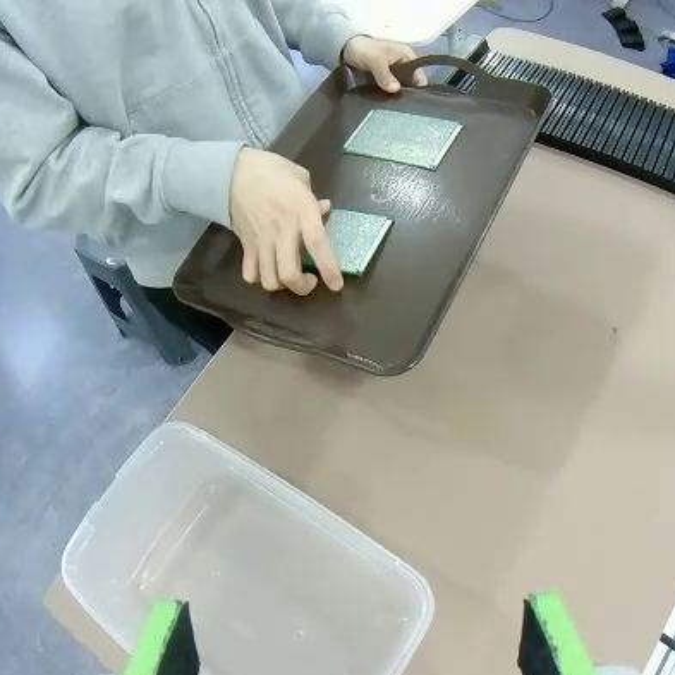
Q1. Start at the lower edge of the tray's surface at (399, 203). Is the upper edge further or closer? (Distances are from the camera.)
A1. Further

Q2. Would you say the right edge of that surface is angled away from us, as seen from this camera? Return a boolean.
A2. False

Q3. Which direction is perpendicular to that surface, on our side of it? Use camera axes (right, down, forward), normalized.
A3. [-0.26, -0.53, -0.80]

